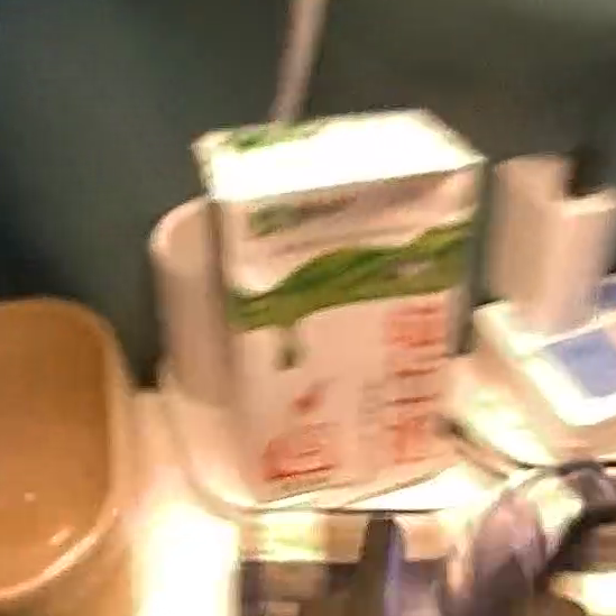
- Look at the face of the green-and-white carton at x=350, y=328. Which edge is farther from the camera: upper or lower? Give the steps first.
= Normal (right, down, forward): [0.26, 0.53, -0.81]
Result: Lower
